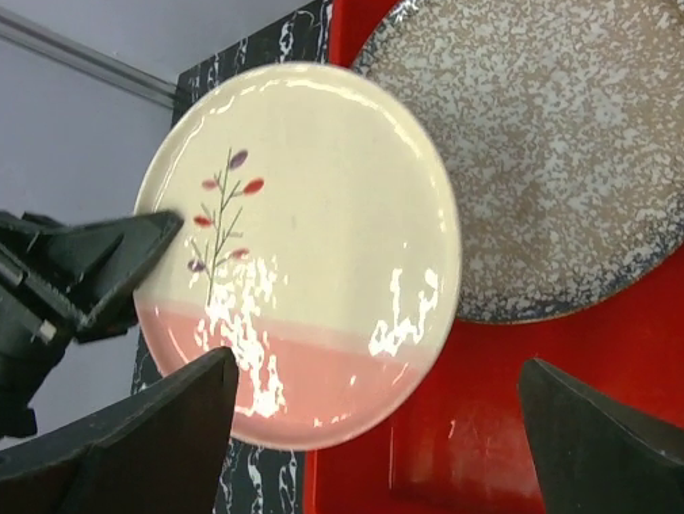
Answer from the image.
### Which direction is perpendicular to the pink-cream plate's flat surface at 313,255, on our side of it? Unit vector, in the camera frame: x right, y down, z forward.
(-0.44, -0.05, -0.90)

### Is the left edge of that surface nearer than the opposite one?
no

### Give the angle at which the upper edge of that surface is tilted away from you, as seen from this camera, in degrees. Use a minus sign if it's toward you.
3

